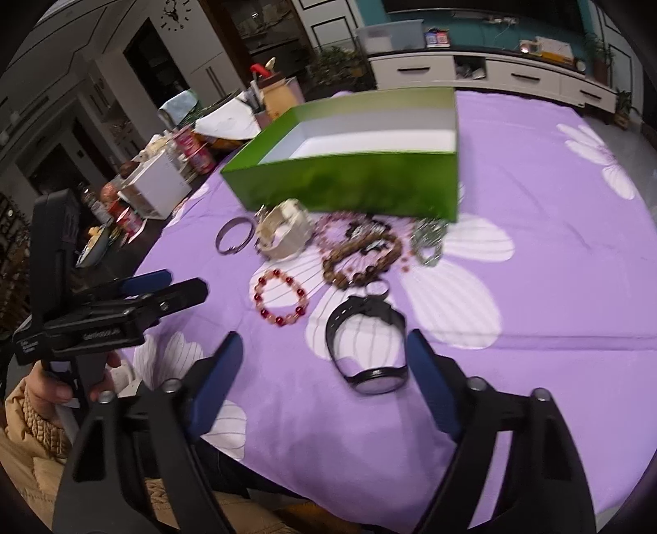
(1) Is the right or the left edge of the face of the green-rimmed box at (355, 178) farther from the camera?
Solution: Left.
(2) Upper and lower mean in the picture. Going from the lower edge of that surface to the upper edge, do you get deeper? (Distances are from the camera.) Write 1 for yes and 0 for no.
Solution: 0
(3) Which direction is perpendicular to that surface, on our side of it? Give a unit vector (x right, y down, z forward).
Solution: x=-0.37, y=0.81, z=-0.46
